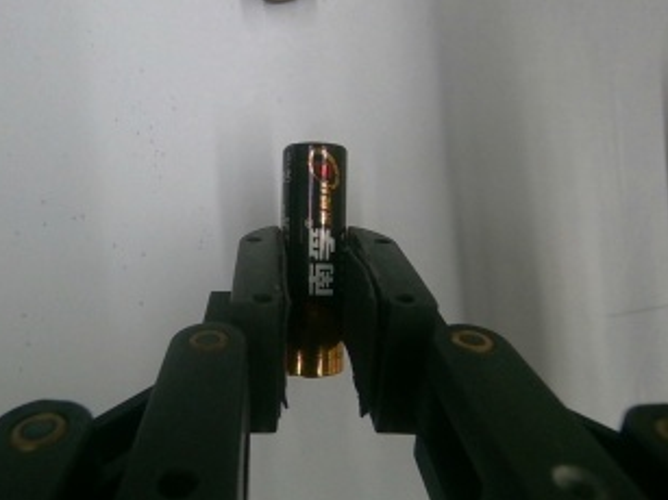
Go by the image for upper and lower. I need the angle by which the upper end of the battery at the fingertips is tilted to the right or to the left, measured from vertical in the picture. 0°.
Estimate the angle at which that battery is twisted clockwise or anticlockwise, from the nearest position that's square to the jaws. 0°.
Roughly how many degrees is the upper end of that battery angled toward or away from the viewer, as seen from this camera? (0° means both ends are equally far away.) Toward the viewer by 5°.
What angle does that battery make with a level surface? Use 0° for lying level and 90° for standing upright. 1°.
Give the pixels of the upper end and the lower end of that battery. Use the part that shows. (x=315, y=142) and (x=314, y=377)
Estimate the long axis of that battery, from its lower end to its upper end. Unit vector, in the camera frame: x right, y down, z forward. [0.01, -1.00, -0.05]
